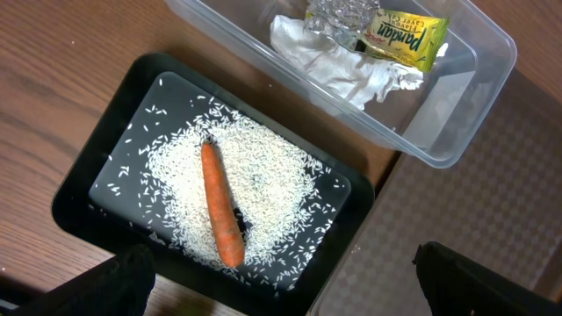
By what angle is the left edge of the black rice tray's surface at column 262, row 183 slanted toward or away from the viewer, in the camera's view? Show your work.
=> Normal (right, down, forward): (0.15, 0.10, -0.98)
Result: 5° toward
